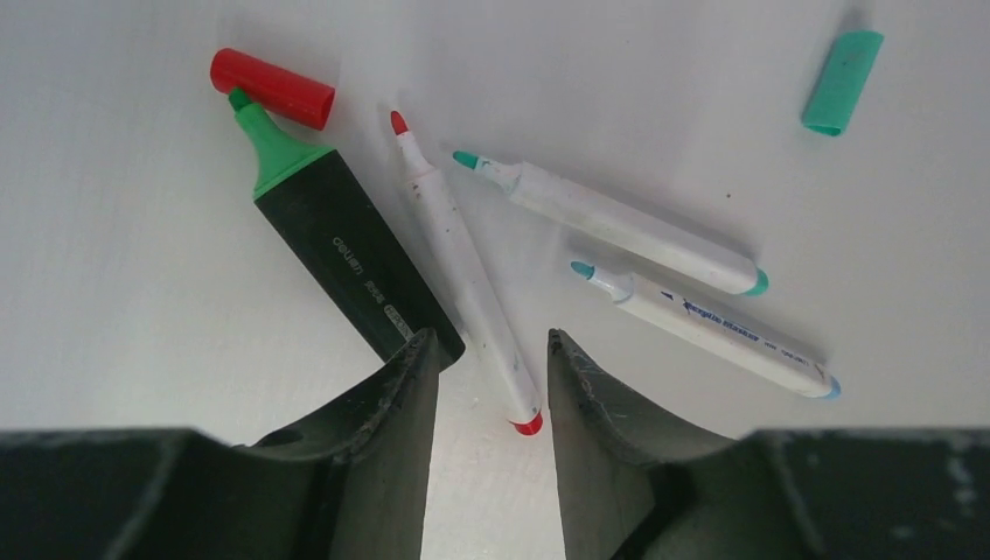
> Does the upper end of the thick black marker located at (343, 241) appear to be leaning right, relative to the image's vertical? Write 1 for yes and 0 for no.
0
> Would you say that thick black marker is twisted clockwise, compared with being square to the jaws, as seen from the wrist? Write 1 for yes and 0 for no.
0
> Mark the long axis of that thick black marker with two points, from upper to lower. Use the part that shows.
(237, 87) and (435, 375)
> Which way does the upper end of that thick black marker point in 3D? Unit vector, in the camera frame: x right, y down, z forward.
x=-0.50, y=-0.82, z=-0.27
